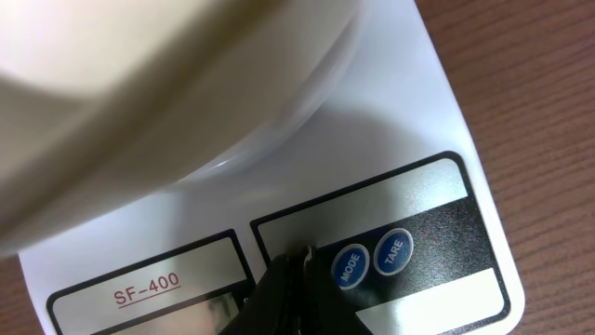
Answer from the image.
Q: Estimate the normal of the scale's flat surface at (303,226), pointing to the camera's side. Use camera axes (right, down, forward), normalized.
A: (-0.05, 0.02, -1.00)
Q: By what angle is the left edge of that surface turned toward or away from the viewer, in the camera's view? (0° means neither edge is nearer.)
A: 2° away
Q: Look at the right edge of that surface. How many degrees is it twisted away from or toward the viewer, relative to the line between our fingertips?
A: 3° toward
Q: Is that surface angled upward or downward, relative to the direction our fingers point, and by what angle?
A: 25° up
